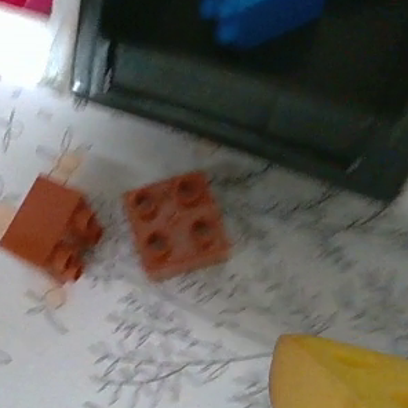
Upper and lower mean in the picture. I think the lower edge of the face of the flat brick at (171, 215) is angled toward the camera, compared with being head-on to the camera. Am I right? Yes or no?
Yes.
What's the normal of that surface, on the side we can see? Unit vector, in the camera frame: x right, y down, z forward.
(0.00, -0.27, -0.96)
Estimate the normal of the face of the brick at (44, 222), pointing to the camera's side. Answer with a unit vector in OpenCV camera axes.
(-0.01, -0.35, -0.94)
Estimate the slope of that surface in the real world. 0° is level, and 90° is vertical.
1°.
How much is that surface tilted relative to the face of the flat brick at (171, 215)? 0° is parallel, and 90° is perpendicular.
5°.
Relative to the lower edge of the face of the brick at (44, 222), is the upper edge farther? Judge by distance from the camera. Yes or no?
Yes.
